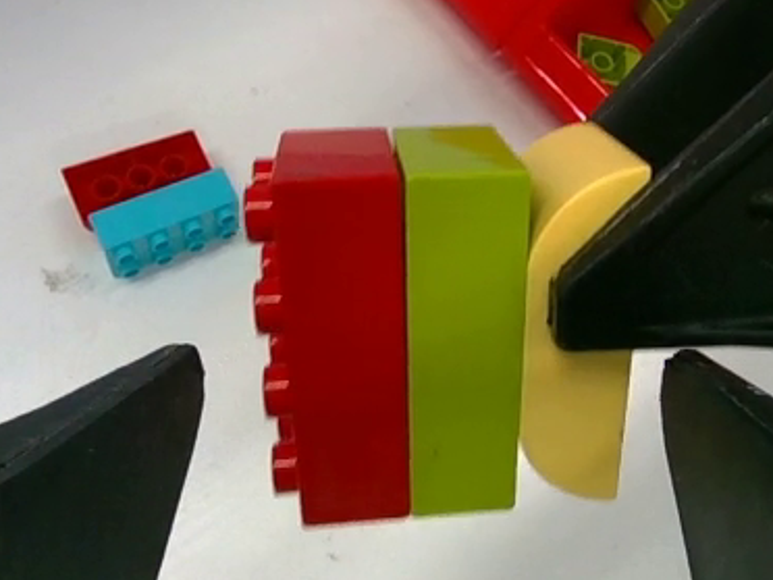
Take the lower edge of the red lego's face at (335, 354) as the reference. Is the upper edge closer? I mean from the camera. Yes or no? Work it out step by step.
Normal (right, down, forward): [0.06, 0.42, -0.91]
Result: yes

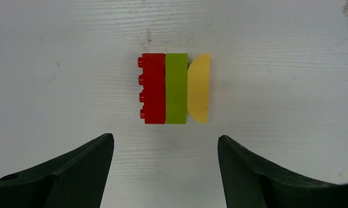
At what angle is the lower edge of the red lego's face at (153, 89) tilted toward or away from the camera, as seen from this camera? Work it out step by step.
Normal (right, down, forward): [-0.04, 0.21, -0.98]
Result: away from the camera by 9 degrees

